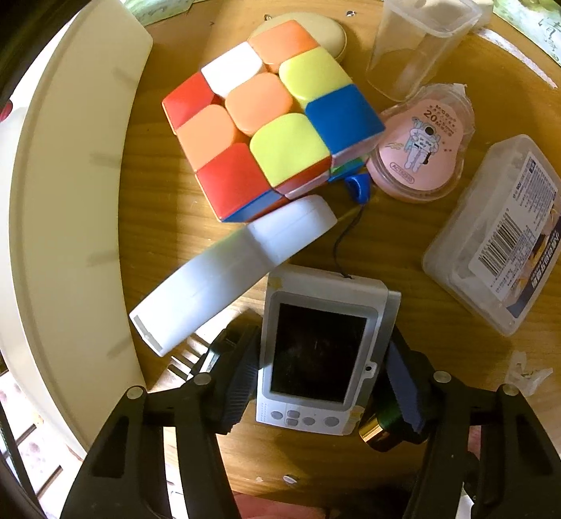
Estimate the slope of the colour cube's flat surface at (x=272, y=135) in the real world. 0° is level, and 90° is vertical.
1°.
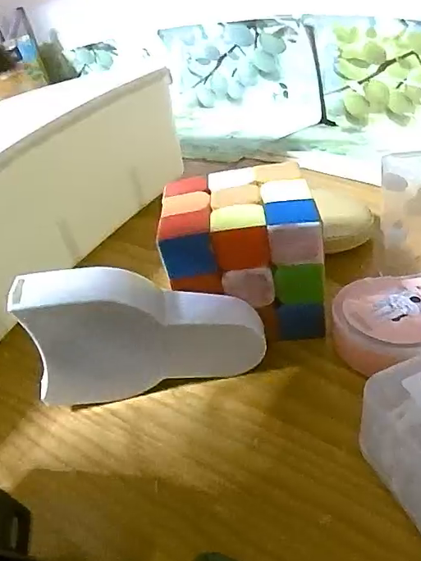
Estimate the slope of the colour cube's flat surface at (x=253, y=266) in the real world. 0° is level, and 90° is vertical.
89°.
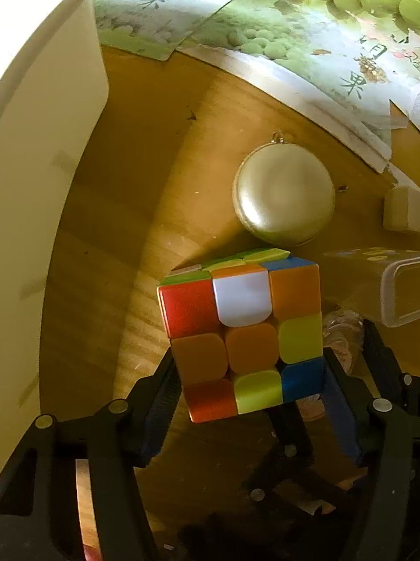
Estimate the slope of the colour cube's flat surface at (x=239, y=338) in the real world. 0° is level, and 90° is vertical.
5°.
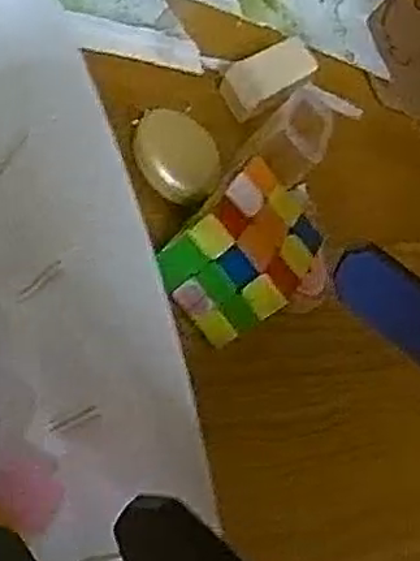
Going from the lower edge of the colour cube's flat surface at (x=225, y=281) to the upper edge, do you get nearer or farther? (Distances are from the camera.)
Nearer.
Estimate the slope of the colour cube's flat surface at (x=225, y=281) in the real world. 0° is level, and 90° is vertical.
89°.
